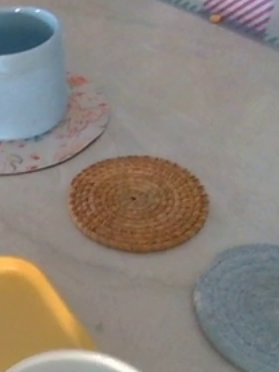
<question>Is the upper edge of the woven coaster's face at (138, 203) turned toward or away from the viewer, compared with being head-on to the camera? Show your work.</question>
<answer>Normal (right, down, forward): x=0.09, y=-0.73, z=-0.68
Result: Away.</answer>
